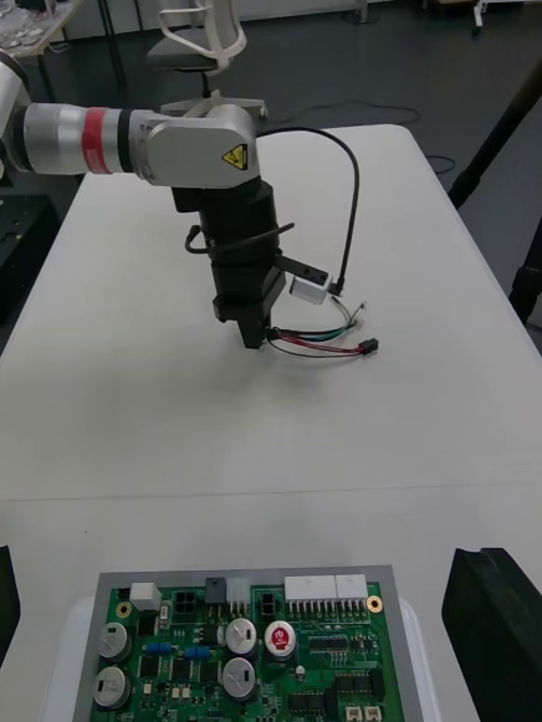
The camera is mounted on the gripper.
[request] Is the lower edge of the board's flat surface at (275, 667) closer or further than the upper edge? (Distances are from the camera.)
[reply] closer
